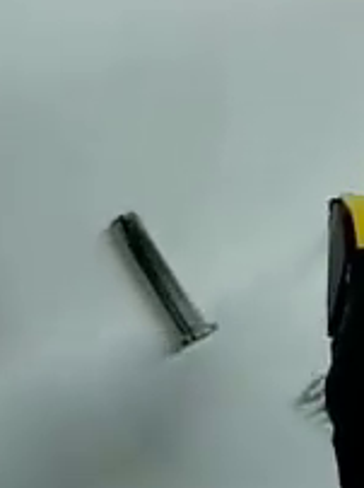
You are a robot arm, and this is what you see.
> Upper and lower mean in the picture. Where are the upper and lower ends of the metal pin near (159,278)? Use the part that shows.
(120,215) and (200,340)
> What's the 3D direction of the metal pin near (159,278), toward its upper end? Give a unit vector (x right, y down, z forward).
x=-0.52, y=-0.84, z=0.17
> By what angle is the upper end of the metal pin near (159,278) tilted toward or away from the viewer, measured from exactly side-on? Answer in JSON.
{"direction": "away", "degrees": 8}
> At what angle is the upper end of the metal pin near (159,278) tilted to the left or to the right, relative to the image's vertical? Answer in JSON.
{"direction": "left", "degrees": 32}
